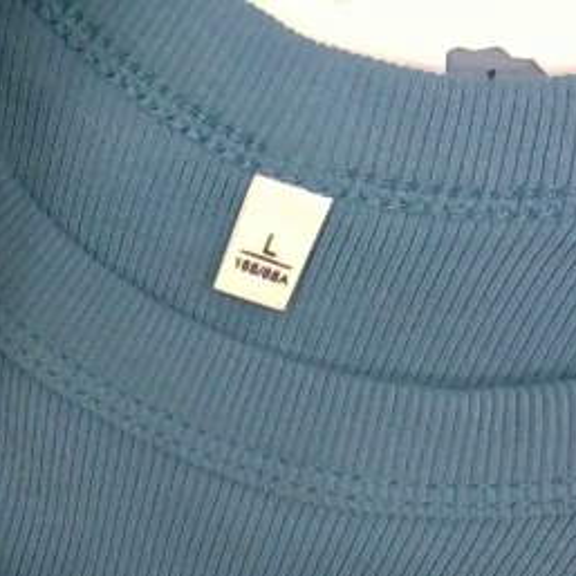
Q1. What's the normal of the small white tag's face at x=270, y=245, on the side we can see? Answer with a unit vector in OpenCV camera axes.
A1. x=0.11, y=-0.01, z=-0.99

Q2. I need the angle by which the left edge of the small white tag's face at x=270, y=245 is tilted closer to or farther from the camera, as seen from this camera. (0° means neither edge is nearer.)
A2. Closer by 5°.

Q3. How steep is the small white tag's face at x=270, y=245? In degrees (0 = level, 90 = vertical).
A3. 3°.

